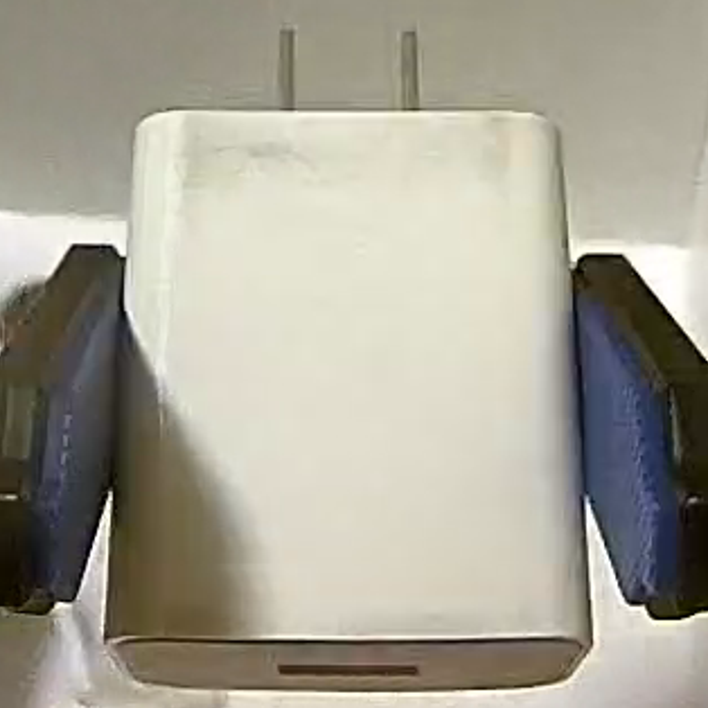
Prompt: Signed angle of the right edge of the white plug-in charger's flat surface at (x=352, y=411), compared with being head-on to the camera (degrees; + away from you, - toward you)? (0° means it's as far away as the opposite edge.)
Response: -2

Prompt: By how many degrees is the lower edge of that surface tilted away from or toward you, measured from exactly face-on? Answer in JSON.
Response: {"direction": "toward", "degrees": 16}

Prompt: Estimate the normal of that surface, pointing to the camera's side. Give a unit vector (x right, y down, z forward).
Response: (-0.03, -0.31, -0.95)

